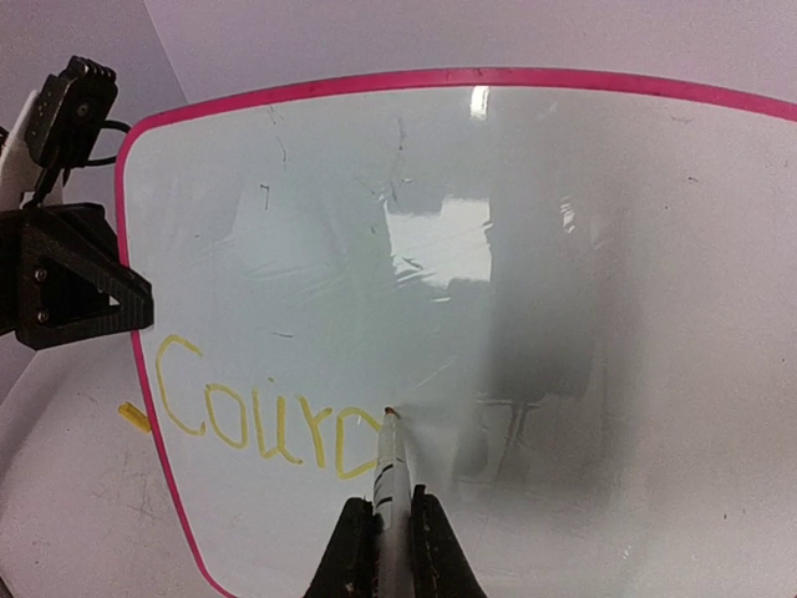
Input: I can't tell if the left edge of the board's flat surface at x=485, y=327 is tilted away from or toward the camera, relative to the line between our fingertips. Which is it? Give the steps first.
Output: Normal (right, down, forward): [-0.26, 0.28, -0.93]
Line between the fingertips: [1.00, -0.01, 0.02]
Result: Away from the camera.
